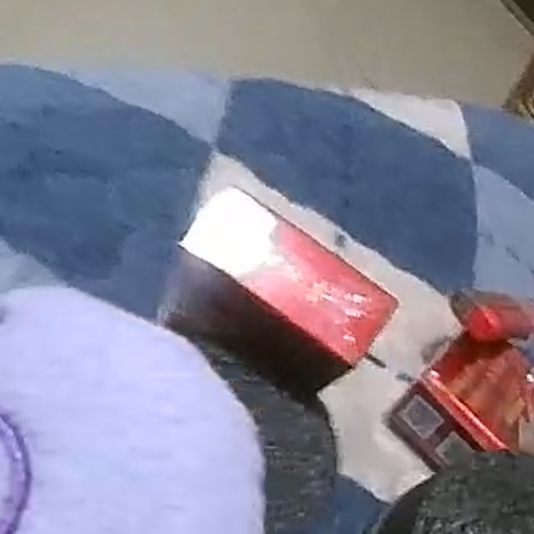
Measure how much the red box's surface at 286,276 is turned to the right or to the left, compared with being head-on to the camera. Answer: Right by 17 degrees
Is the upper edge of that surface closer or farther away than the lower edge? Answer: Farther away
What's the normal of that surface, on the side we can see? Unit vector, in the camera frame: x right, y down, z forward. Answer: x=0.24, y=-0.47, z=-0.85
